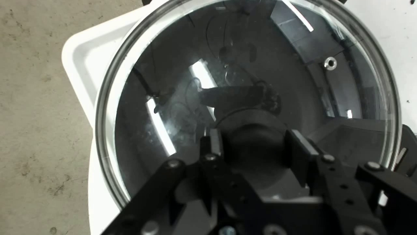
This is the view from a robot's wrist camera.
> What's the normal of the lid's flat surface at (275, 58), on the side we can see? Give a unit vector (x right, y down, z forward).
x=0.02, y=0.10, z=-0.99
